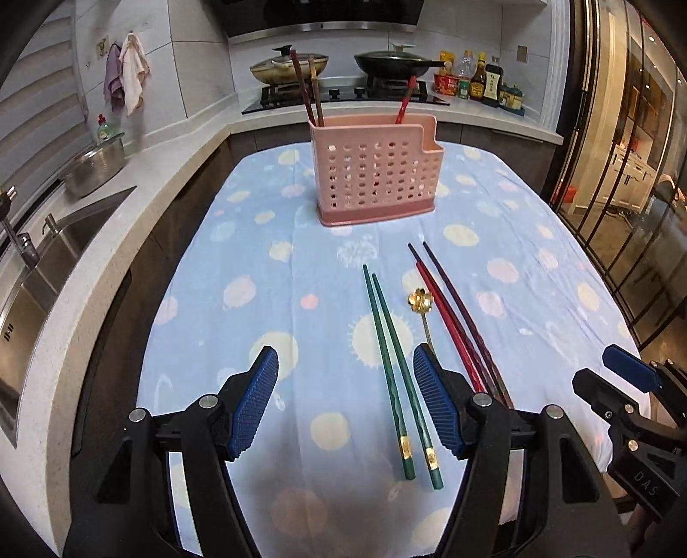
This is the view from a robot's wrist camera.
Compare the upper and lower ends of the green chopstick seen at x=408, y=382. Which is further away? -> upper
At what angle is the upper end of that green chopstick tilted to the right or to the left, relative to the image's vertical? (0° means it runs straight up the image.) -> left by 17°
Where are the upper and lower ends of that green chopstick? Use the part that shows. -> x=372, y=273 and x=439, y=489
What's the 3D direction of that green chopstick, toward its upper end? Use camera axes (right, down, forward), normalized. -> [-0.18, -0.74, 0.65]
